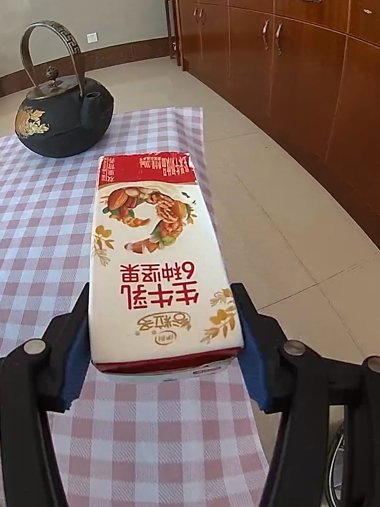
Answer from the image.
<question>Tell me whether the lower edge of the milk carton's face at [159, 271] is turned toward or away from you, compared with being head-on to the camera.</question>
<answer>toward</answer>
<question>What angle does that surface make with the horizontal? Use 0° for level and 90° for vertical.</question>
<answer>9°</answer>
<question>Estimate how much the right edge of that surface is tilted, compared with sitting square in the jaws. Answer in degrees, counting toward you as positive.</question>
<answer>0</answer>
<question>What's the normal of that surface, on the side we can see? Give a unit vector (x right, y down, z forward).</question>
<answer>(0.08, -0.54, -0.84)</answer>
